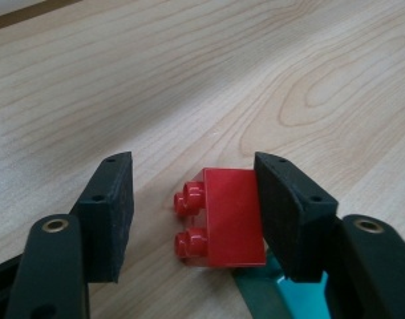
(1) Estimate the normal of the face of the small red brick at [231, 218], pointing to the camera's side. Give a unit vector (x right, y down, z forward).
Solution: x=0.24, y=-0.41, z=-0.88
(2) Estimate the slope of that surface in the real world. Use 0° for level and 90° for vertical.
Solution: 6°
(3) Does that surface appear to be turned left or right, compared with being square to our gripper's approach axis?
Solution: right
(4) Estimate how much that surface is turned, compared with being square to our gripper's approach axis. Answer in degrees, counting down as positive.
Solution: -42
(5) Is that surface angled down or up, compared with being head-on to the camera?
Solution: up
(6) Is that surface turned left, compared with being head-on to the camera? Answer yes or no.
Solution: no
